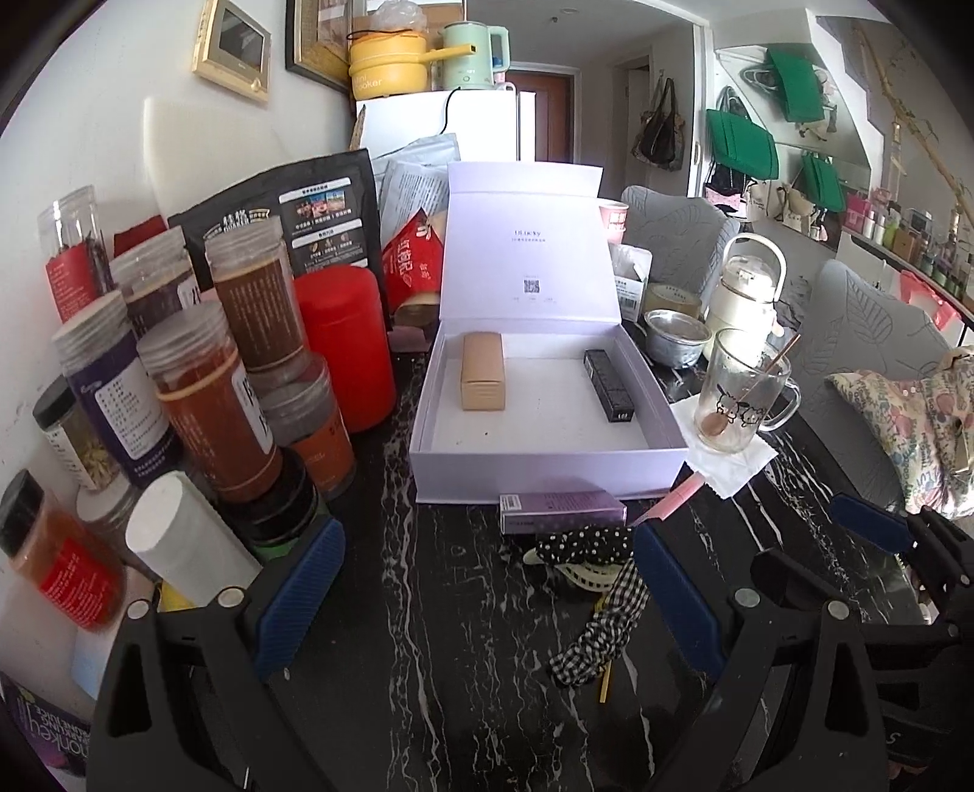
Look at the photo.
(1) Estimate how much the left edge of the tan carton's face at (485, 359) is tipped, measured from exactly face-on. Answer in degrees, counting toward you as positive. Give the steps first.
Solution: Normal (right, down, forward): [0.00, -0.79, -0.61]
Result: 0
